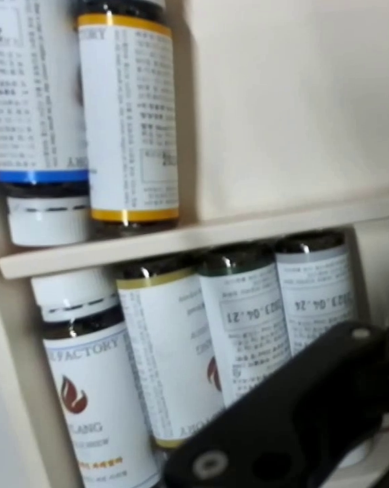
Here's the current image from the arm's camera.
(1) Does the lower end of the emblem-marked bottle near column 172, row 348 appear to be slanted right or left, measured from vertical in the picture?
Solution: Right
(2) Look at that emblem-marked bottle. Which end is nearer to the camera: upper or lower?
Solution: Upper
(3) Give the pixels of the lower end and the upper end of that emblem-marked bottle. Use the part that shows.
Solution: column 187, row 444 and column 158, row 257
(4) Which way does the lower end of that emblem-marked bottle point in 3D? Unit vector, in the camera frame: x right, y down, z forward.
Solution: (0.13, 0.98, 0.12)
